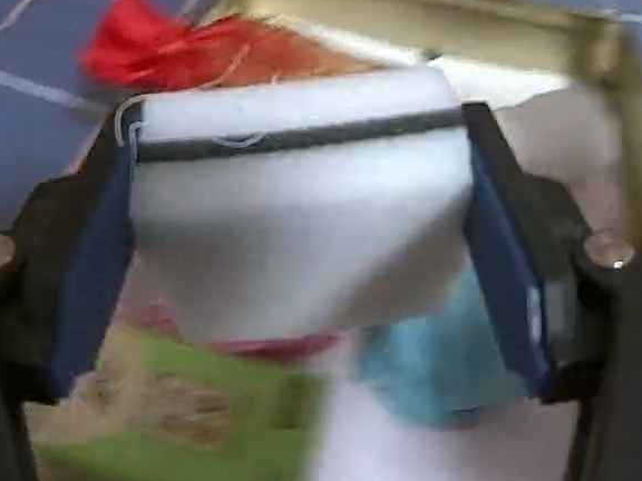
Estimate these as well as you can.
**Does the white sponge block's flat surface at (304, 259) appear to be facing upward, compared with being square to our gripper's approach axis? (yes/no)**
no

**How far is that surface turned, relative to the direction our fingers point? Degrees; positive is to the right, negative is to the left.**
5

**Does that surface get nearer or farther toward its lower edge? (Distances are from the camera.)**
farther

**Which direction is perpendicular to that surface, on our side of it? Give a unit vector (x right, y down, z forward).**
(0.11, 0.81, -0.58)

